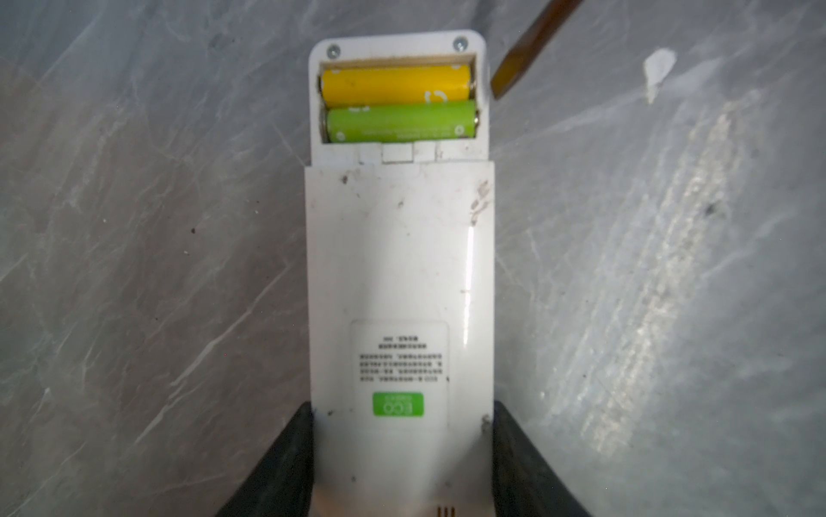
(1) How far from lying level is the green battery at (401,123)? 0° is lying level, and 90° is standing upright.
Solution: 8 degrees.
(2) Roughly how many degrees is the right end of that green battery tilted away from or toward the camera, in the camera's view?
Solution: Toward the camera by 7 degrees.
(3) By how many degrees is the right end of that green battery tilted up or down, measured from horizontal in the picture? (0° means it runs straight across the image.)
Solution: Up by 3 degrees.
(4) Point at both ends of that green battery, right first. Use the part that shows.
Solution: (476,119) and (326,127)
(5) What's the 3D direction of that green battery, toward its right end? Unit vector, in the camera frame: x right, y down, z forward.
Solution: x=1.00, y=0.00, z=-0.09
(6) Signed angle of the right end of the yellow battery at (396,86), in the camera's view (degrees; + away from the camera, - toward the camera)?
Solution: -6
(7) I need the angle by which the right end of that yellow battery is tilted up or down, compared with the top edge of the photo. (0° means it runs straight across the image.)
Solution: Up by 2 degrees.
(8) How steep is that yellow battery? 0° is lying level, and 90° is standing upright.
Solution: 10 degrees.
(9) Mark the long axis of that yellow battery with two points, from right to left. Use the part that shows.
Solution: (471,83) and (321,88)
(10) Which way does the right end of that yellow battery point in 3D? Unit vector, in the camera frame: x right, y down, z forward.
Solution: x=1.00, y=0.01, z=-0.04
